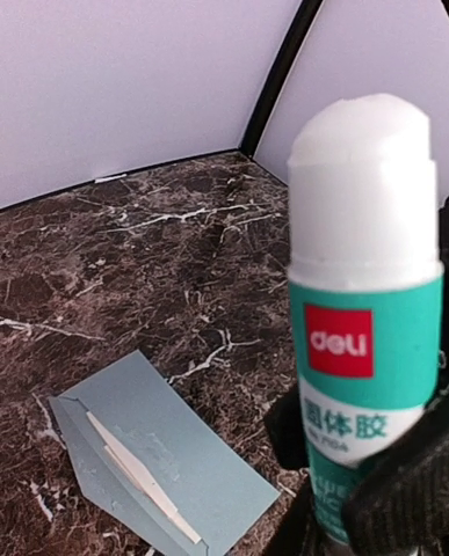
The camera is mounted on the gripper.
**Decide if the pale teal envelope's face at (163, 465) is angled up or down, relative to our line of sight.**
up

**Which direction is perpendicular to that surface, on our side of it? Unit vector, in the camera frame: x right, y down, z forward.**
[0.23, -0.71, -0.67]

